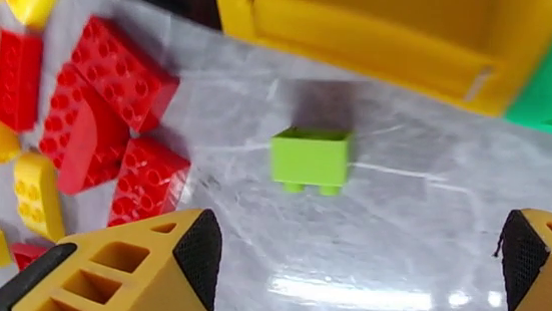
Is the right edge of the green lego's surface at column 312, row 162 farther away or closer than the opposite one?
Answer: closer
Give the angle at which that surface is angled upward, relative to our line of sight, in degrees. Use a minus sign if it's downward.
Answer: -14
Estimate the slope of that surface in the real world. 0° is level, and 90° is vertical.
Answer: 1°
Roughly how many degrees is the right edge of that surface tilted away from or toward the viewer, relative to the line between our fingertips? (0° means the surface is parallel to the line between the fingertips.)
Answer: 6° toward
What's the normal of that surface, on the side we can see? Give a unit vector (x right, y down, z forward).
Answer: [-0.30, 0.21, -0.93]
